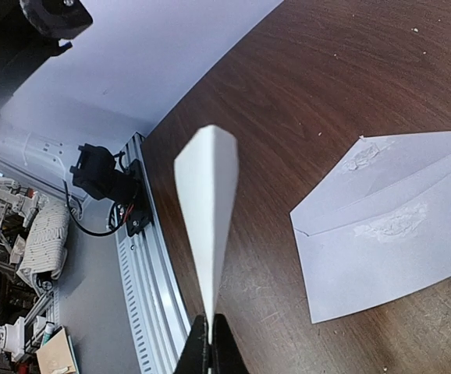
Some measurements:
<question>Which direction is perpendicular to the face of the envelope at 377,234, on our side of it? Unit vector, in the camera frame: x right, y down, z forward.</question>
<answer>[-0.58, -0.38, -0.72]</answer>
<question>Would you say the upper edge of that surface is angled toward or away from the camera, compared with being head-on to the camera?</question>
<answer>away from the camera</answer>
